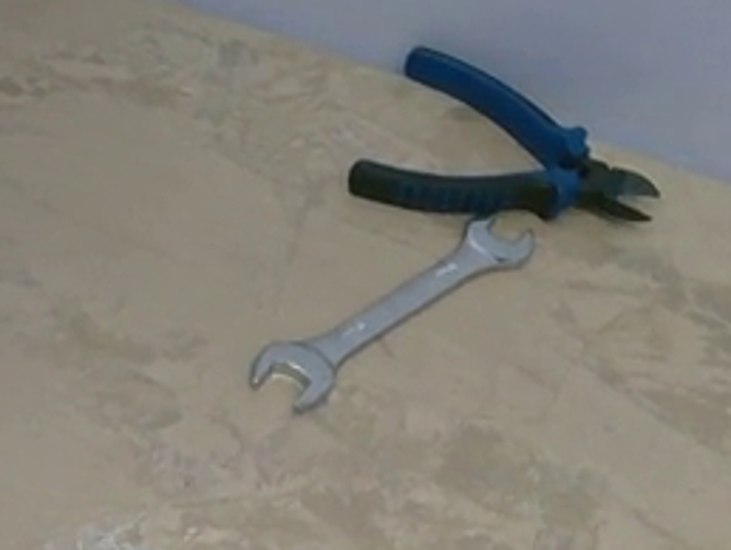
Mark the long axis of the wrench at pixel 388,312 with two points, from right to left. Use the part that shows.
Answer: 524,220 and 260,398
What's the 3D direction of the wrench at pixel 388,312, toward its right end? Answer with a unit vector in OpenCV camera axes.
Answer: x=0.66, y=-0.42, z=0.62
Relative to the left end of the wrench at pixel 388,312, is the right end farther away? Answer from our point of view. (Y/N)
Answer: Y
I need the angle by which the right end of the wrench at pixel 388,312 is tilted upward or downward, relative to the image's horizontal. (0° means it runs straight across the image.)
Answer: upward by 34°
